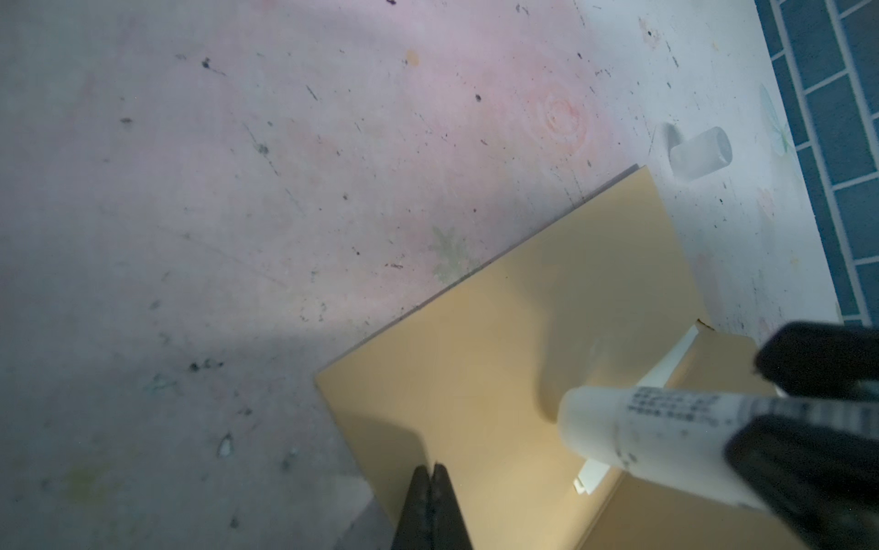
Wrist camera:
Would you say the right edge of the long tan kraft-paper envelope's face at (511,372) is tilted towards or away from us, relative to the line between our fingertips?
Away from us.

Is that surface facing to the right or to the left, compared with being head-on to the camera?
To the right.

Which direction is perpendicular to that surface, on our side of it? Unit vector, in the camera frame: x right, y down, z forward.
(0.48, -0.23, -0.85)

